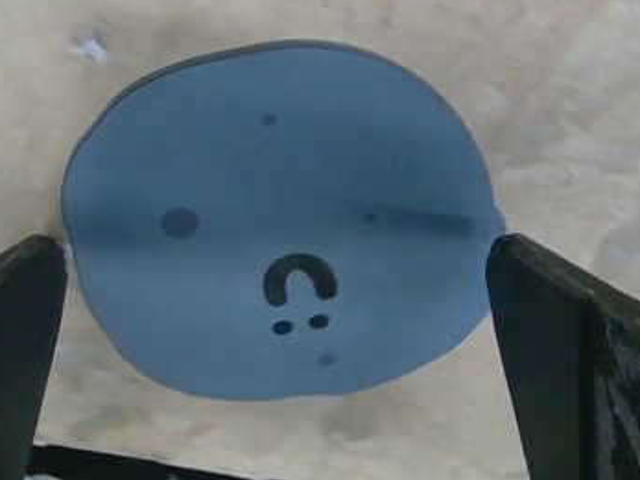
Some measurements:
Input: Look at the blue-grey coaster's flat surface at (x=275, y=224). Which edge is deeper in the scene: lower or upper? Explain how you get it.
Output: Normal (right, down, forward): (0.15, 0.57, -0.81)
Result: The lower edge.
